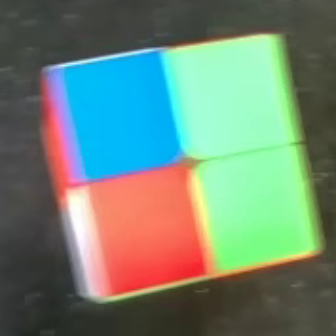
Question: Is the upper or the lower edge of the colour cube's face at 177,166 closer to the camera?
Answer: The lower edge.

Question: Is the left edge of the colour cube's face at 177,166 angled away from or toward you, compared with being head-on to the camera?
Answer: Toward me.

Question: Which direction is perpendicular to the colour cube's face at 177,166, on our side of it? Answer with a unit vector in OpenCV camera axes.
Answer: [0.19, -0.21, -0.96]

